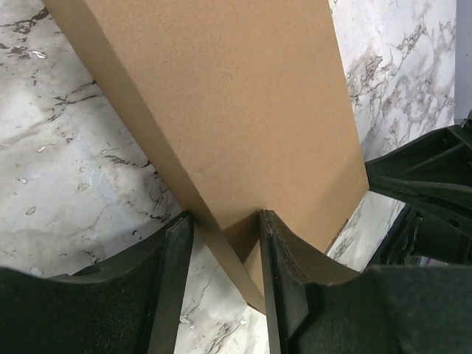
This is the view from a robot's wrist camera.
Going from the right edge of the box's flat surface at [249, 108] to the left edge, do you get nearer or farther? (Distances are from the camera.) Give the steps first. Normal (right, down, forward): [0.67, 0.13, -0.73]
Result: nearer
